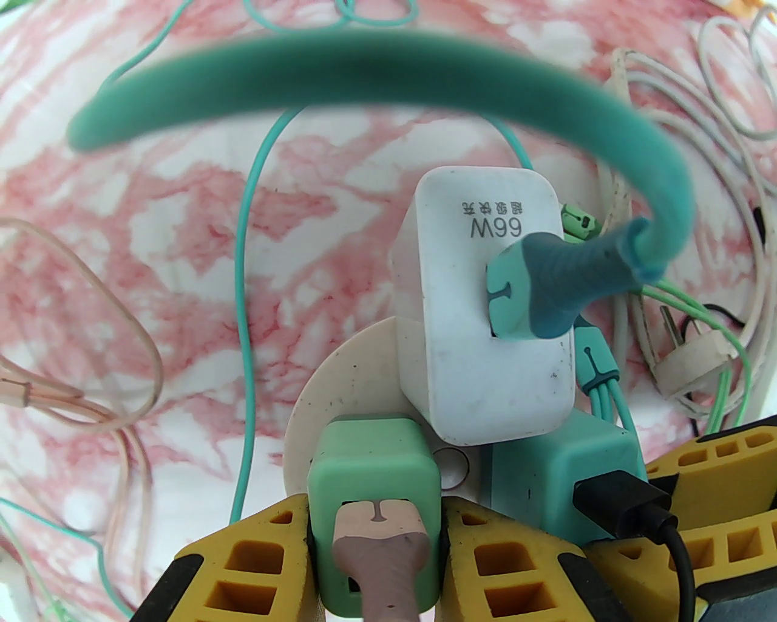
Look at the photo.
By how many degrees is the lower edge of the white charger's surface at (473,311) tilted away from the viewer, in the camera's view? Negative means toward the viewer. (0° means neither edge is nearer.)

-4

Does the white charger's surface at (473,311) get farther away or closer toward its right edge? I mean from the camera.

farther away

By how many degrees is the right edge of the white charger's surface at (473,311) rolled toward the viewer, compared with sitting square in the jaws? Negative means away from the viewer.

0

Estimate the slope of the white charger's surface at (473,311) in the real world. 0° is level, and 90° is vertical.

2 degrees

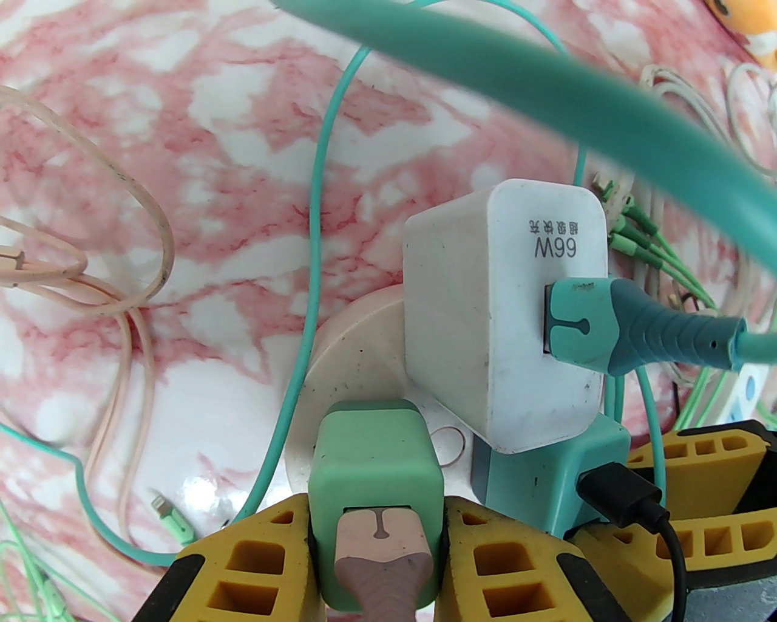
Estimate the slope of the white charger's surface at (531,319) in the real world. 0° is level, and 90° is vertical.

2 degrees

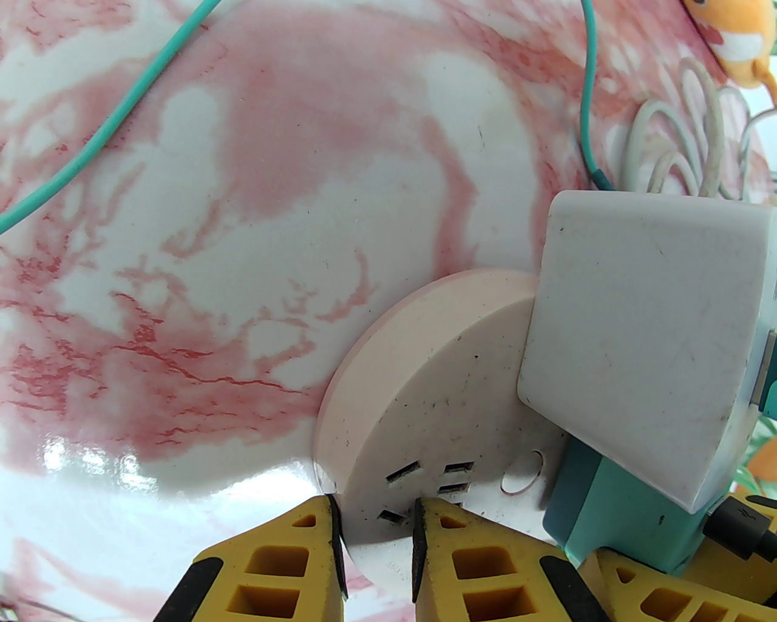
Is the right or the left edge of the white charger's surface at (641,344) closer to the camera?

right

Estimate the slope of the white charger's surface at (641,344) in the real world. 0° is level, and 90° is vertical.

89 degrees

